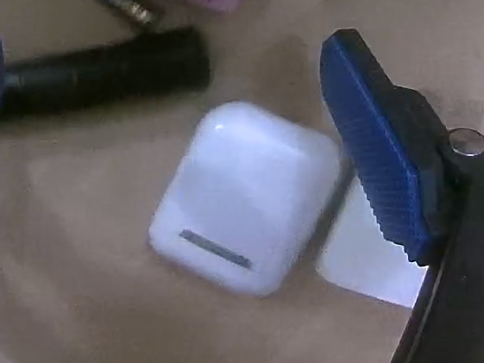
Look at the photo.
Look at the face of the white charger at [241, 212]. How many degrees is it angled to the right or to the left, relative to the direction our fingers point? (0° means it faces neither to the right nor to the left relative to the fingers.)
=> 19° to the left
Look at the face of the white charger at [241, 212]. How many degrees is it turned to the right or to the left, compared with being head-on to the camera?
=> 9° to the left
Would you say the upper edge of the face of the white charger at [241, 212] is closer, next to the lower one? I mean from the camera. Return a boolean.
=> true
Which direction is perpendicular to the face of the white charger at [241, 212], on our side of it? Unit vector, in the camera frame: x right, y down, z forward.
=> (-0.14, 0.29, -0.95)
